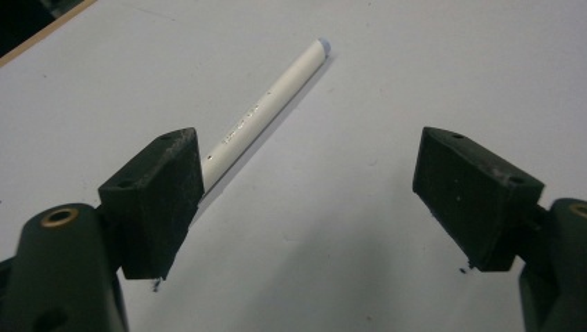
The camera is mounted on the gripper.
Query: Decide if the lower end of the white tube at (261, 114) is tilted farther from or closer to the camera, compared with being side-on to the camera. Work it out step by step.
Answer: Ends: lower (197, 185); upper (327, 42)
Axis, upper to lower (right, down, forward): (-0.59, 0.74, -0.31)
Result: Closer
